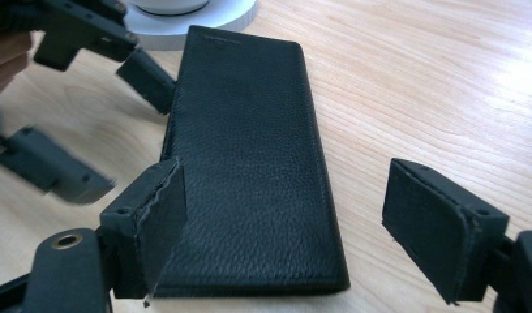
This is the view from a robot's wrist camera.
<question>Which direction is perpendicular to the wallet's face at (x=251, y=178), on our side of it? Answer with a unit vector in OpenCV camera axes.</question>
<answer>[0.10, -0.59, -0.80]</answer>
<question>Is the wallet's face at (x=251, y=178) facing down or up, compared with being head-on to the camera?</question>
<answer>Up</answer>
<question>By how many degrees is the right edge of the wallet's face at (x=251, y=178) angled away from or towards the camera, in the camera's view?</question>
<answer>Away from the camera by 4 degrees</answer>
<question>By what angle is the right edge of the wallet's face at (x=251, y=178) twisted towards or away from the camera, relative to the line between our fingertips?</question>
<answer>Away from the camera by 4 degrees</answer>
